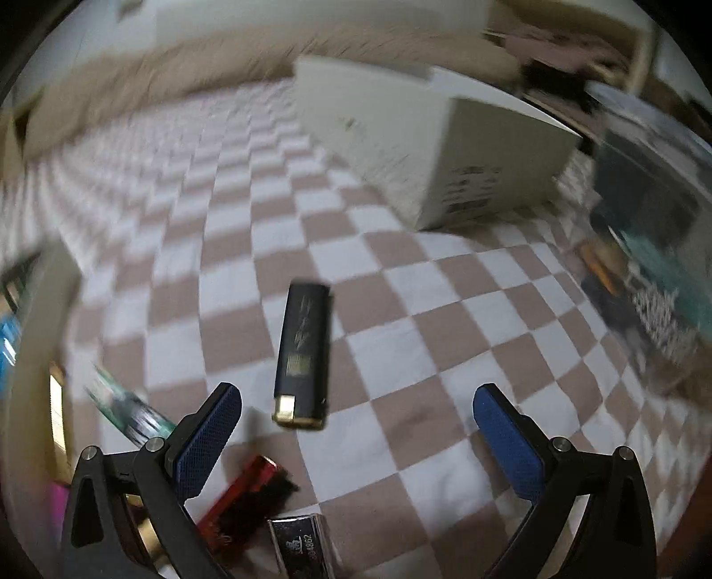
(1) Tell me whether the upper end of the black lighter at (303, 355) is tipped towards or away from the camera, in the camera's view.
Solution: Away from the camera
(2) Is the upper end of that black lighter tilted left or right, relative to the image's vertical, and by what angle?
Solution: Right by 4°
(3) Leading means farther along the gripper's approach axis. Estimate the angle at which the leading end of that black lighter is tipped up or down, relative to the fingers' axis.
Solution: Up by 41°
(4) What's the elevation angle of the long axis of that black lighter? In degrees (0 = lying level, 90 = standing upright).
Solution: 2°
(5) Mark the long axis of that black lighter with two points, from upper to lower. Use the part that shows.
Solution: (310, 282) and (299, 427)
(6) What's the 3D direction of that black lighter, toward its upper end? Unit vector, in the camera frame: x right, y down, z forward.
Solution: (-0.02, -0.79, 0.61)
